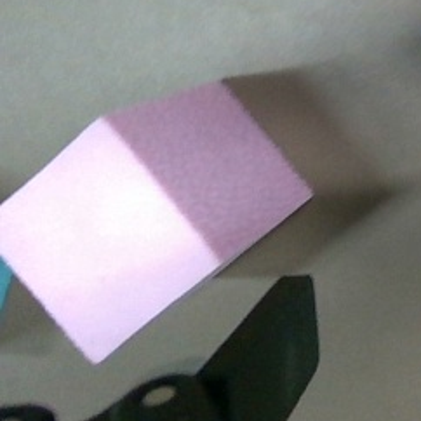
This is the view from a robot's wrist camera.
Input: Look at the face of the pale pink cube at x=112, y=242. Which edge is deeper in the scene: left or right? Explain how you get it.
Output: Normal (right, down, forward): (-0.56, 0.34, -0.76)
Result: the left edge
